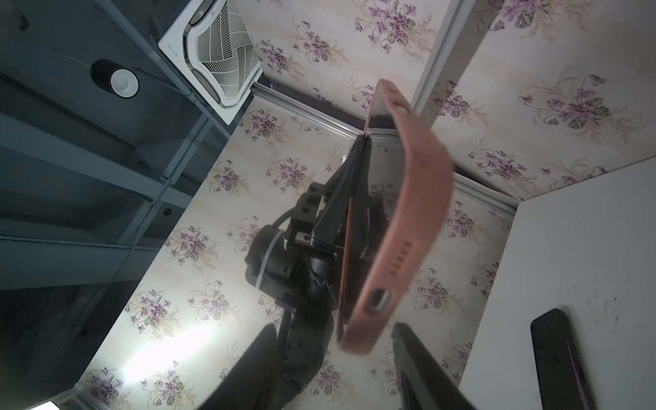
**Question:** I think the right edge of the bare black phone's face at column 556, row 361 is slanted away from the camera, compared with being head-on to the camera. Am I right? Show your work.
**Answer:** Normal (right, down, forward): [-0.88, -0.43, 0.19]
Result: No

